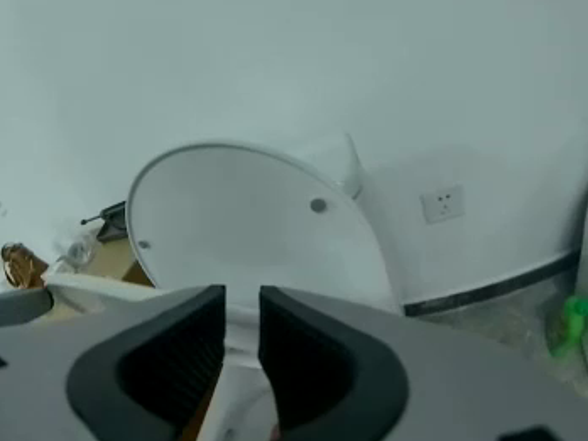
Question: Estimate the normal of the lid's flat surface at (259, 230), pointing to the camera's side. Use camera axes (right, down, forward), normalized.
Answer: [-0.17, 0.60, -0.78]

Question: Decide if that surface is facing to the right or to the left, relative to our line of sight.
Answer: to the left

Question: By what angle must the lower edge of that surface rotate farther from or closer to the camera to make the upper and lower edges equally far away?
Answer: turn it closer to the camera by 41 degrees

